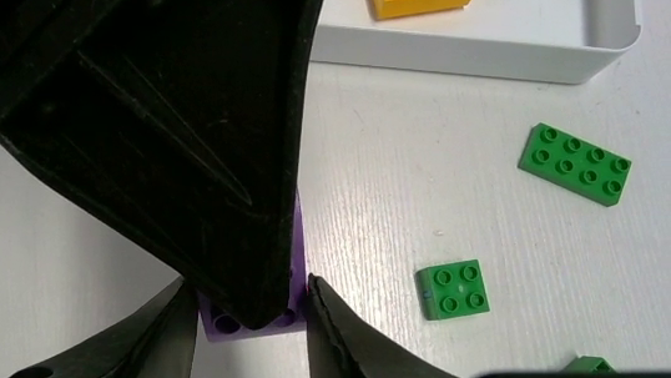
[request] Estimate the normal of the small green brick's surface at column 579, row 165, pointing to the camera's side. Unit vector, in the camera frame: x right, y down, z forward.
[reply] [0.09, -0.26, -0.96]
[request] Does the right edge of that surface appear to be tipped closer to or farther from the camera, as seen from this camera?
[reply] farther
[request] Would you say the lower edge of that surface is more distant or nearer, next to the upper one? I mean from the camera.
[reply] nearer
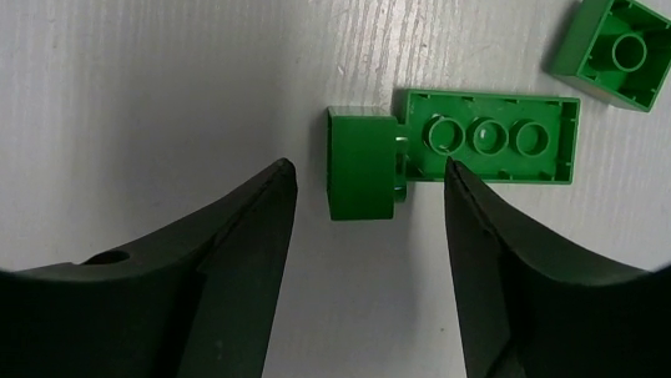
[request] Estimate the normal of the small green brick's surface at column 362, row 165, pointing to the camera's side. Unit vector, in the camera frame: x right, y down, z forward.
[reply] [0.03, 0.26, -0.97]
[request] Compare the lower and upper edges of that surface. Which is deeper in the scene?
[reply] lower
